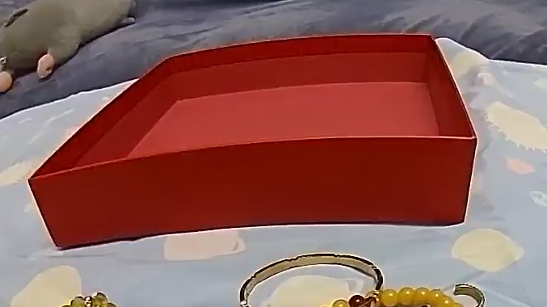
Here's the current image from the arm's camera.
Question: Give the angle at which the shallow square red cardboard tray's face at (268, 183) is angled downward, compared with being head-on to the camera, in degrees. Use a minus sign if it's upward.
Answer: 30

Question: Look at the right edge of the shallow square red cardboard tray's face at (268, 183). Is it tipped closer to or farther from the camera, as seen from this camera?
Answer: closer

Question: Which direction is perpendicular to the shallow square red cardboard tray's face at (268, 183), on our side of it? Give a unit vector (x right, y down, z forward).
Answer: x=-0.17, y=0.43, z=-0.89

